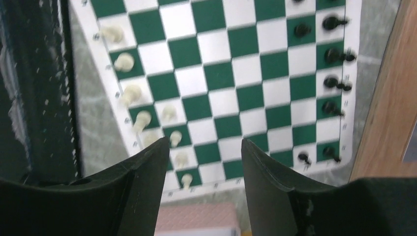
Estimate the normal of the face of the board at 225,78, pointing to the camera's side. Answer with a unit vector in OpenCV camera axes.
(0.05, 0.36, -0.93)
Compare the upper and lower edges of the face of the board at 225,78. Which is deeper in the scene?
Lower
